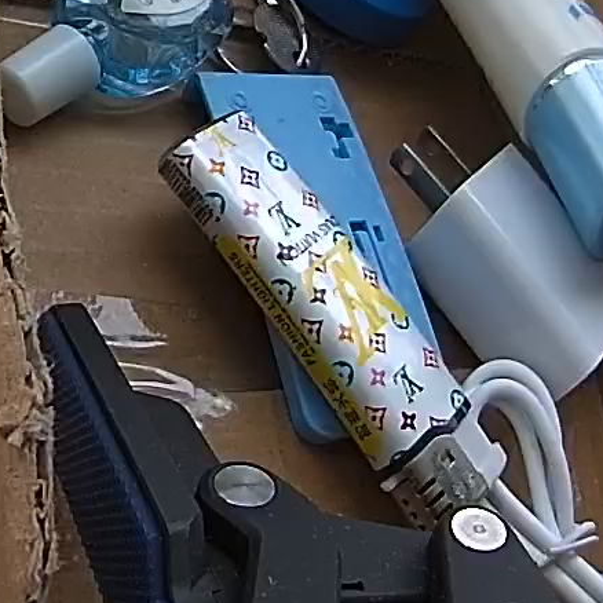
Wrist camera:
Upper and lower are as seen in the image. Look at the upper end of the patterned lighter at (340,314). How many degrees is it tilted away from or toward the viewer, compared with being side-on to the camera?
1° away from the viewer.
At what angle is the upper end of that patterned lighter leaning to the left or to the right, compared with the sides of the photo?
35° to the left.
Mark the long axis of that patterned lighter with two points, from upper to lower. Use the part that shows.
(199,124) and (465,510)
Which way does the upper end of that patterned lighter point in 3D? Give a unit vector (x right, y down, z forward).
[-0.60, -0.80, 0.05]
